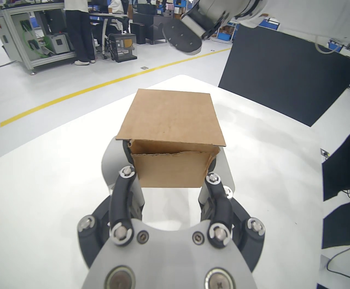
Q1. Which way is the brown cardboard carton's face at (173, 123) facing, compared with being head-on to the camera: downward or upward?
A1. Upward

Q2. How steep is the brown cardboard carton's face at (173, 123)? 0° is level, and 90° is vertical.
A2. 1°

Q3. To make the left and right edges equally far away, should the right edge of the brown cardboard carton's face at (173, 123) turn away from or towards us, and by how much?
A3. Turn it towards us by 8°

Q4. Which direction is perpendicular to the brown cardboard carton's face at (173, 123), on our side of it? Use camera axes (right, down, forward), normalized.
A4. [0.10, -0.67, -0.74]

